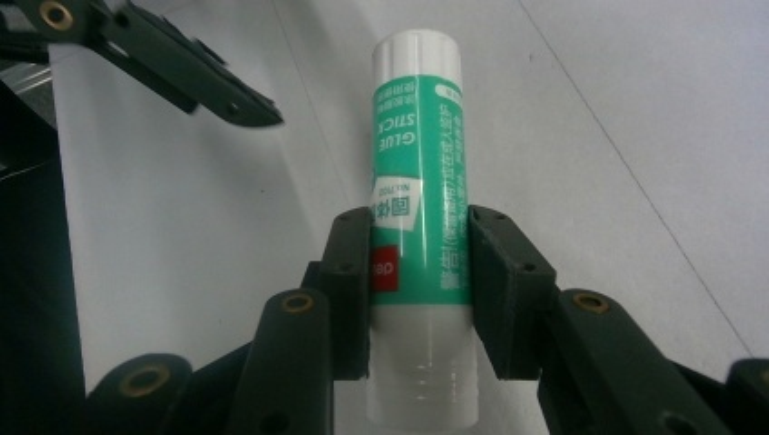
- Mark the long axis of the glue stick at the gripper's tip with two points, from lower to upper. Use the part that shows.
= (420,429) and (415,30)
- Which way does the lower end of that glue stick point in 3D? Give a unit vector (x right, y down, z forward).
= x=-0.01, y=0.98, z=-0.21
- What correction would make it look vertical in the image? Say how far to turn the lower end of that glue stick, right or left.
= Turn it left by 1 degree
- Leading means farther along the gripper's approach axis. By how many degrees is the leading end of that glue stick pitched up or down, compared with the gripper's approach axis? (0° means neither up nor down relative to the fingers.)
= Up by 60 degrees
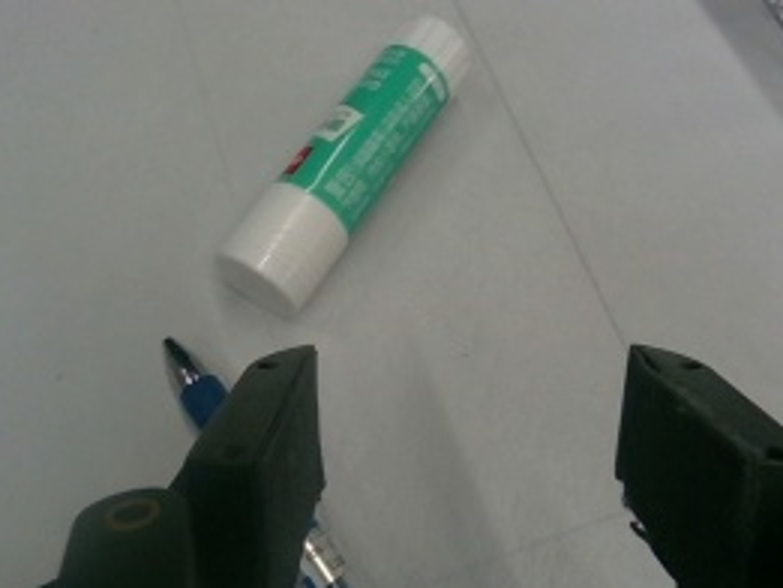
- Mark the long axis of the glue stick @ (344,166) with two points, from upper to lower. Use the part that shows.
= (450,27) and (246,295)
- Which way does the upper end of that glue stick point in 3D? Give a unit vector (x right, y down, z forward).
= x=0.52, y=-0.77, z=0.36
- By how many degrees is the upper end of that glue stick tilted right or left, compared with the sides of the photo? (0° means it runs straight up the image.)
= Right by 37 degrees
